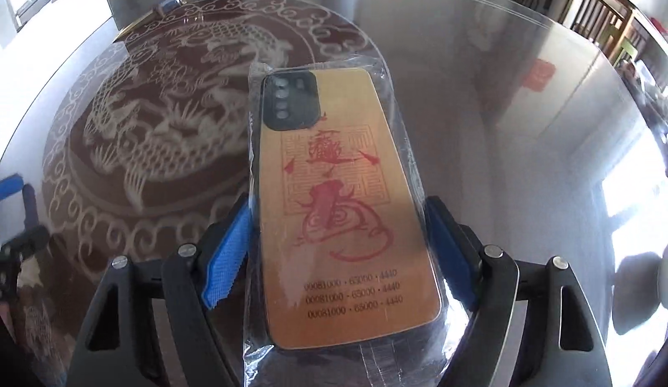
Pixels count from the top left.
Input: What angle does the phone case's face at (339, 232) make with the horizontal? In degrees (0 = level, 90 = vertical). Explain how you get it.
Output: Normal (right, down, forward): (0.01, -0.45, -0.89)
Up: (0.02, -0.41, -0.91)
Result: 3°
